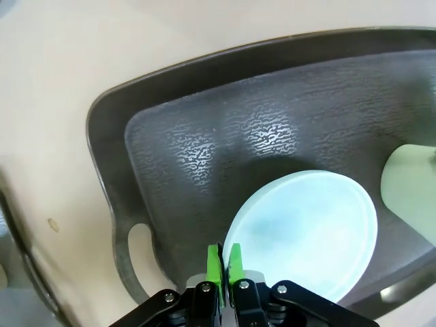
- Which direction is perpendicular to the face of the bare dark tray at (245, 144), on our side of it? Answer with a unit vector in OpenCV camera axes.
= x=0.09, y=0.21, z=-0.97
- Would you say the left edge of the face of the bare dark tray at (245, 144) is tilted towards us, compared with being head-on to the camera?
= Yes.
